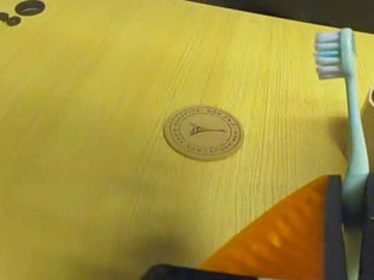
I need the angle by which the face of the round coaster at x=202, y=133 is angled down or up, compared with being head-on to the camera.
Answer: up by 42°
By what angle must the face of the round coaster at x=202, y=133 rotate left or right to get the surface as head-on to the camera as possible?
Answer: turn it left by 5°
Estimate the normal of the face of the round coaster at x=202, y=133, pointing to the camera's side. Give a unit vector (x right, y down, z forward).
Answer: (0.03, -0.65, -0.76)
